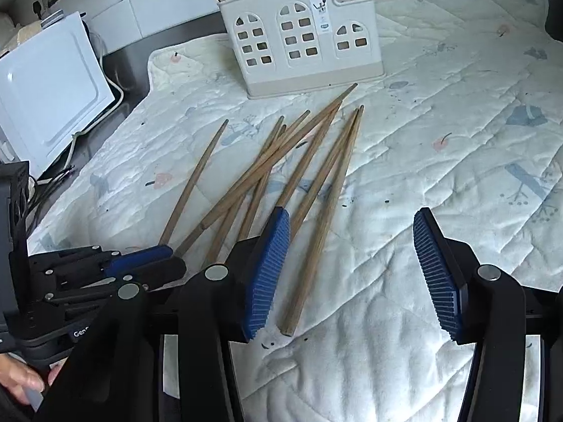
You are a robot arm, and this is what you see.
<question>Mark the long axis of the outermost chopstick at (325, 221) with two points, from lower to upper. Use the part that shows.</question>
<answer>(287, 335) and (362, 106)</answer>
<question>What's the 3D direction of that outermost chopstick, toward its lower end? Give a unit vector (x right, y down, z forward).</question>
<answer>[-0.35, 0.76, -0.54]</answer>
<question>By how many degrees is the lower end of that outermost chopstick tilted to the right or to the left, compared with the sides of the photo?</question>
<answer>18 degrees to the left.</answer>
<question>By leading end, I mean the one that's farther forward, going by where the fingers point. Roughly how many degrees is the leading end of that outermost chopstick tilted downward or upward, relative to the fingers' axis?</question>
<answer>24 degrees upward.</answer>
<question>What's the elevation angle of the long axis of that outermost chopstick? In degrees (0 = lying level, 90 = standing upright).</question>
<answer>0 degrees.</answer>
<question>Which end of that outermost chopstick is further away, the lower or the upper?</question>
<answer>The upper end.</answer>
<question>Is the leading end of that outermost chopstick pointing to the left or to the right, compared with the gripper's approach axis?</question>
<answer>To the right.</answer>
